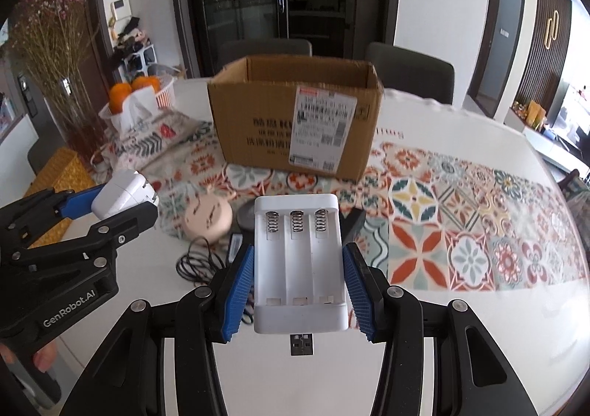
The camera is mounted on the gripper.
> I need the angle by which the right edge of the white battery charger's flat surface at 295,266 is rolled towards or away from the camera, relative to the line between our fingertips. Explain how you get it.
Normal (right, down, forward): (-0.01, -0.46, -0.89)
Line between the fingertips: (1.00, 0.00, -0.01)
Result: 0°
